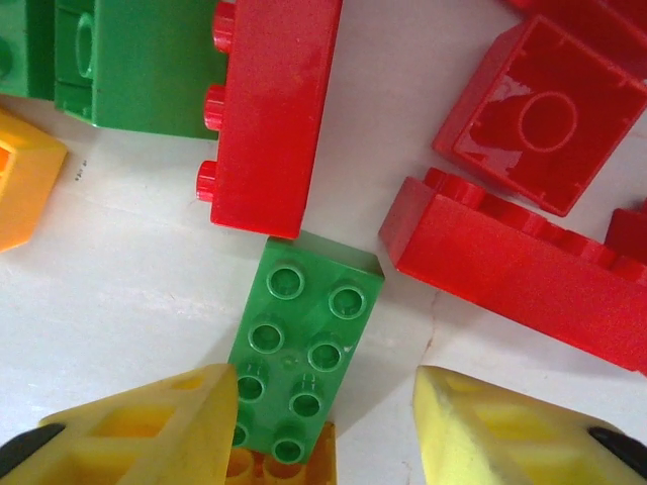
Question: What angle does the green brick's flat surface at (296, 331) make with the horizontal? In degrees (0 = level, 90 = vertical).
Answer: 1°

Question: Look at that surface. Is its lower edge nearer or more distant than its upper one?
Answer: more distant

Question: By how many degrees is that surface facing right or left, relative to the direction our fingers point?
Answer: left by 1°

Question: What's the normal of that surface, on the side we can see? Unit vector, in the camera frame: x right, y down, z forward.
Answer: x=-0.02, y=0.27, z=-0.96

